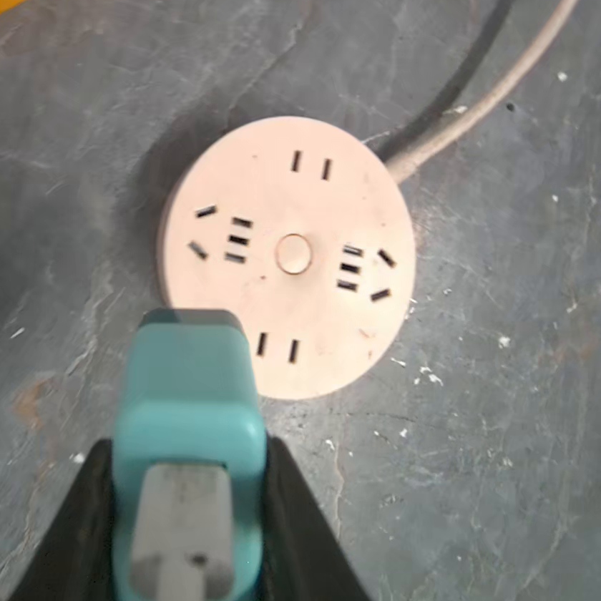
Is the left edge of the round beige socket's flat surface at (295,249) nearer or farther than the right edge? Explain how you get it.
Normal (right, down, forward): [0.36, 0.12, -0.92]
Result: nearer
